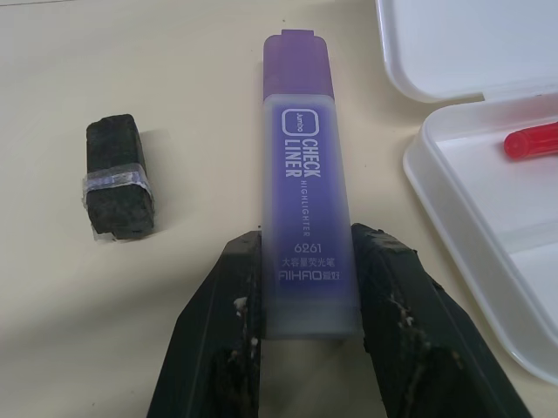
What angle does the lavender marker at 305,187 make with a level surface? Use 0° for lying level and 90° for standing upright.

1°

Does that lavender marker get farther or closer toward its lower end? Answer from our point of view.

Closer

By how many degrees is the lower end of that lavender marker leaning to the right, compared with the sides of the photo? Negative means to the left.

3

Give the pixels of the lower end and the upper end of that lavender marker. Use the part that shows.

311,338 and 298,29

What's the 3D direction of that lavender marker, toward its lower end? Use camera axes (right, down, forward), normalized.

x=0.00, y=0.85, z=-0.52

